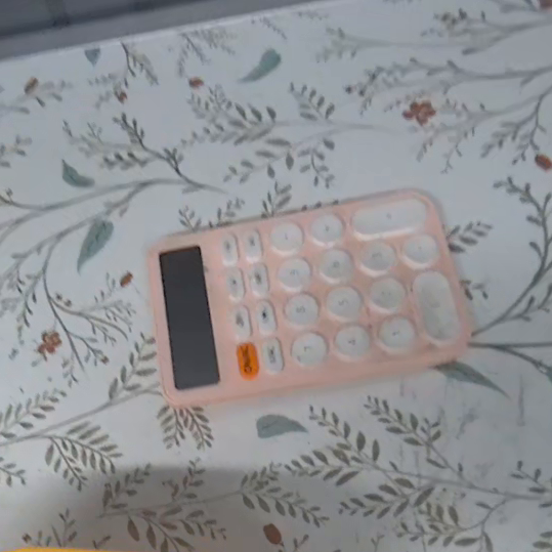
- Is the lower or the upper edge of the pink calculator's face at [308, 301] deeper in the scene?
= Upper
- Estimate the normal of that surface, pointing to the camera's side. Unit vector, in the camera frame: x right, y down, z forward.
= x=-0.02, y=-0.58, z=-0.81
